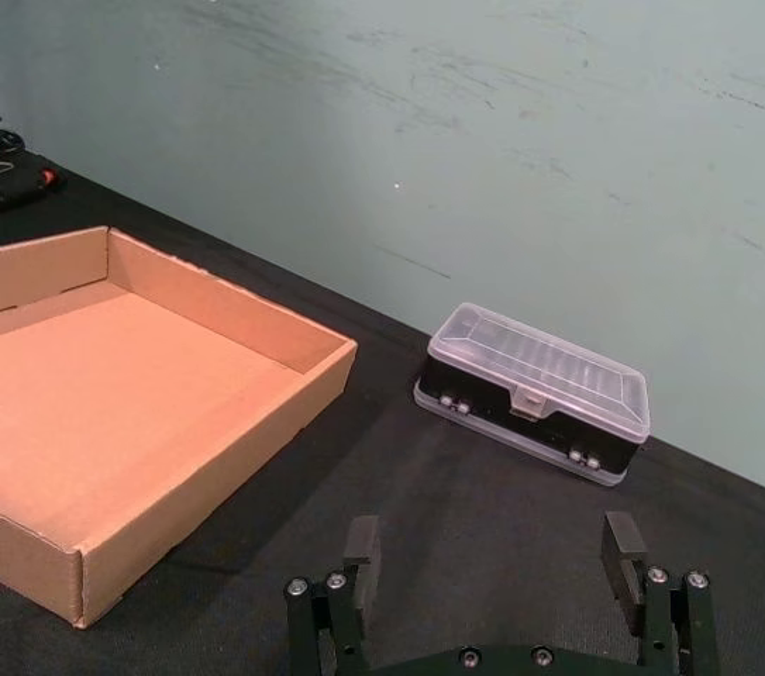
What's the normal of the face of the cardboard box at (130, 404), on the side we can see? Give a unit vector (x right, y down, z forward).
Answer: (0.26, -0.84, -0.48)
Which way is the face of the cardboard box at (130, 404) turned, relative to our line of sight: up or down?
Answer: up
